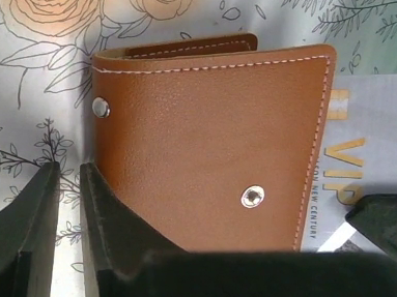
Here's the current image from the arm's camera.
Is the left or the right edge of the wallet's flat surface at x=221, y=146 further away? the right edge
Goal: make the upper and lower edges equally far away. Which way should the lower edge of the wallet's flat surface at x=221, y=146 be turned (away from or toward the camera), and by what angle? turn it 28 deg toward the camera
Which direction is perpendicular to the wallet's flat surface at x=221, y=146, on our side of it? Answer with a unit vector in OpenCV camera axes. (0.40, 0.42, -0.82)
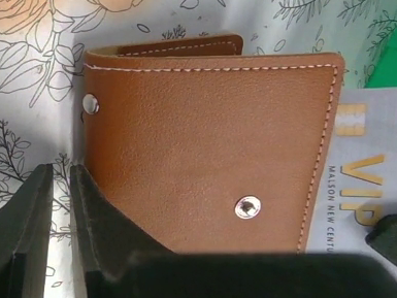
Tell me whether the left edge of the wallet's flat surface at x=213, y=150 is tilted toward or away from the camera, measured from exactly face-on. toward the camera
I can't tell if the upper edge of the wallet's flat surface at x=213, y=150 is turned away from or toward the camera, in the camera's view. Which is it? toward the camera
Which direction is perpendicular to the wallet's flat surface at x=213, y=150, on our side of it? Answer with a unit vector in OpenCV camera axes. (0.28, 0.43, -0.86)
